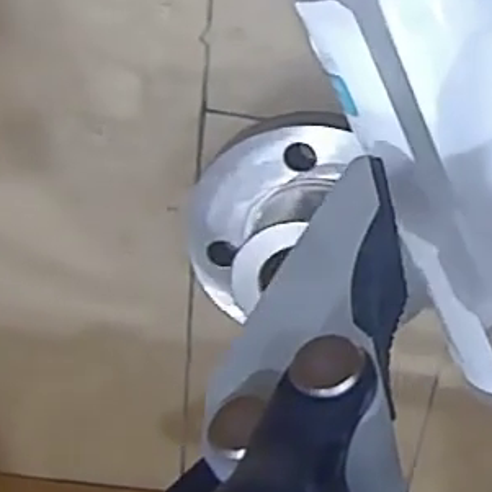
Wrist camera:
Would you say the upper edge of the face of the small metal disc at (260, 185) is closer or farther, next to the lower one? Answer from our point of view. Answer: Closer.
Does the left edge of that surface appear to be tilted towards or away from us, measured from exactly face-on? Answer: Away.
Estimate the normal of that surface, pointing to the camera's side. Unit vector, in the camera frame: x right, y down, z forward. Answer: [-0.27, 0.31, -0.91]
